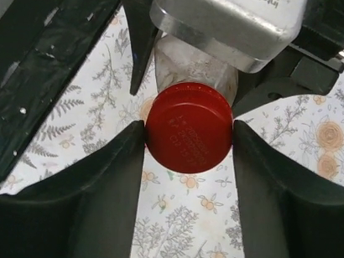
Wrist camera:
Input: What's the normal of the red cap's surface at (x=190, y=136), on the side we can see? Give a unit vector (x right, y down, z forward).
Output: (-0.11, 0.50, -0.86)
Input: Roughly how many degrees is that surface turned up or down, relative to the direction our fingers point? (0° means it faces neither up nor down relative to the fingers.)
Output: 27° up.
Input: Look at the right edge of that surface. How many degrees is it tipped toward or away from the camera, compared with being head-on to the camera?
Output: 4° toward the camera.
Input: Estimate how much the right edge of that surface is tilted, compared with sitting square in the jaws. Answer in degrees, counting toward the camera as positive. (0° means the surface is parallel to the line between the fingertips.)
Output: 3
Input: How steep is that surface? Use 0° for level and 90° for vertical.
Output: 37°.
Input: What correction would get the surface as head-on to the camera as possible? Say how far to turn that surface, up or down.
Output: Turn it 32° up.
